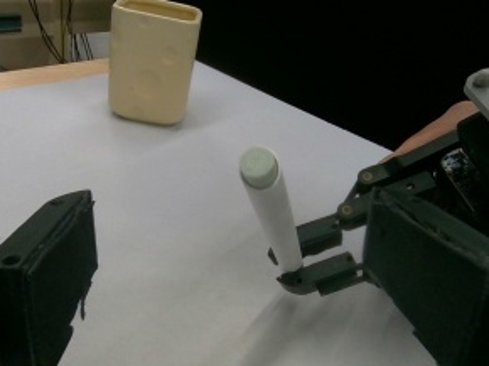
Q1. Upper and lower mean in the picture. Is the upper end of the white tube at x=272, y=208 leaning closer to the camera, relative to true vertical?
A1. yes

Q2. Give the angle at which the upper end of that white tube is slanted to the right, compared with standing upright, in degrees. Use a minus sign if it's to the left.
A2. -19

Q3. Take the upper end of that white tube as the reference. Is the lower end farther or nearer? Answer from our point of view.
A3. farther

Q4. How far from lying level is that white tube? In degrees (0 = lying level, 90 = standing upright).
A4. 52°

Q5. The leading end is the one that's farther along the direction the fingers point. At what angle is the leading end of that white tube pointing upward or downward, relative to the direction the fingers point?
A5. 47° down

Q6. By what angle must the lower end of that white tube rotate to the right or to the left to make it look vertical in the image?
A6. turn it 20° left

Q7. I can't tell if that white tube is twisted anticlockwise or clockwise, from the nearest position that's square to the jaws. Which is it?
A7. anticlockwise

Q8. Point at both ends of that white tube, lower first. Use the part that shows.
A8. x=295, y=270 and x=250, y=148

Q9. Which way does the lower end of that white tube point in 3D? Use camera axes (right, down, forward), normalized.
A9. [0.22, 0.47, 0.85]

